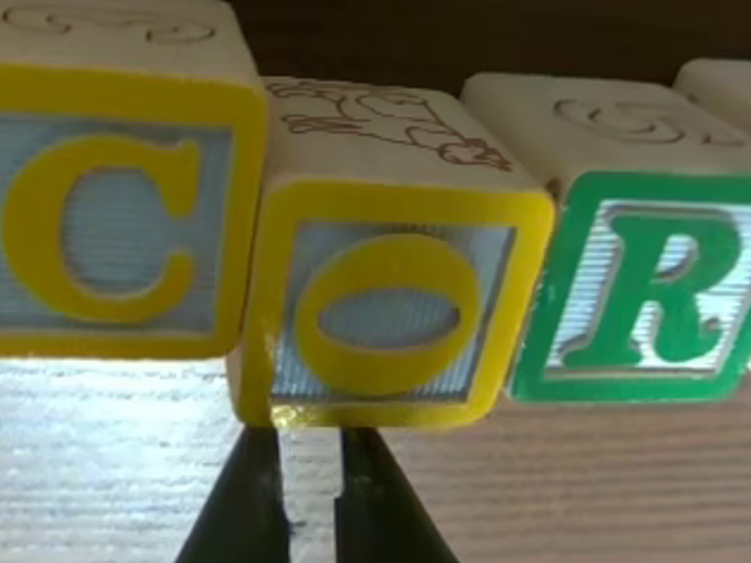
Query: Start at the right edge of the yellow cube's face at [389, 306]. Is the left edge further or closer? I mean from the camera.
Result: Closer
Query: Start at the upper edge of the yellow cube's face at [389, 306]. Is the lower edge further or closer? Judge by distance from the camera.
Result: Further
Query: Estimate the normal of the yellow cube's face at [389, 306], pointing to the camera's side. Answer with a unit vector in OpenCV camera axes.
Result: (0.21, 0.51, -0.84)
